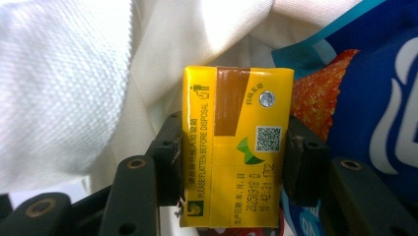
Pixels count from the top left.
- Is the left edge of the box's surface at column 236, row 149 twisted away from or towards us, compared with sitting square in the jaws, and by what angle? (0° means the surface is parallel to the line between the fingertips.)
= towards by 1°
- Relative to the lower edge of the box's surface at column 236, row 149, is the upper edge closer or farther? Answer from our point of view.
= closer
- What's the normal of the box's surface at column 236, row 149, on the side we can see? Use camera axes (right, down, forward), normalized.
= x=0.03, y=0.16, z=-0.99
